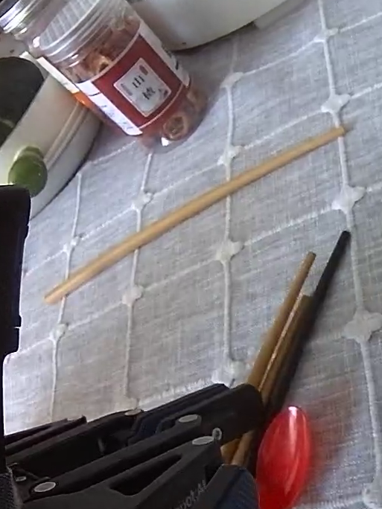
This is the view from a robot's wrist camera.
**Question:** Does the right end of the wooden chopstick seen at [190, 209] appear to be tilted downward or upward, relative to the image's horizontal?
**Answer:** Upward.

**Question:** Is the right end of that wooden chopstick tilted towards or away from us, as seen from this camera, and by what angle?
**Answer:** Towards us by 28°.

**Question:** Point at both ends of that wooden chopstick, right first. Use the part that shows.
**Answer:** [344, 129] and [45, 301]

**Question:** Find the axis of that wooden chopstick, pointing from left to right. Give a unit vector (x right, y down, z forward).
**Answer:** (0.79, -0.41, -0.47)

